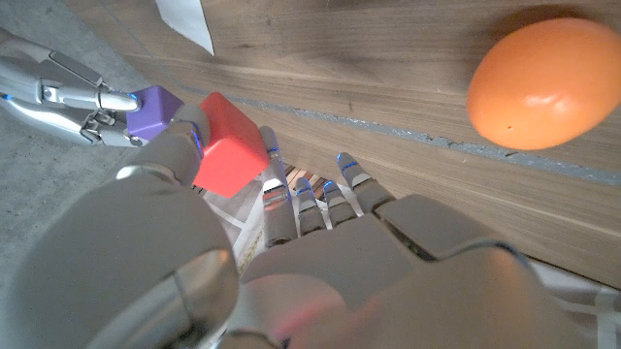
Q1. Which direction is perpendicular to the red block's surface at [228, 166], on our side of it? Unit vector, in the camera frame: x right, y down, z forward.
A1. [0.40, 0.69, -0.60]

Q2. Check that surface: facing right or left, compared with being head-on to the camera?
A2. right

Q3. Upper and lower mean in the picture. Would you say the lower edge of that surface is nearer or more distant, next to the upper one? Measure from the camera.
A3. more distant

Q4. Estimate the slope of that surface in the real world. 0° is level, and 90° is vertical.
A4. 56 deg

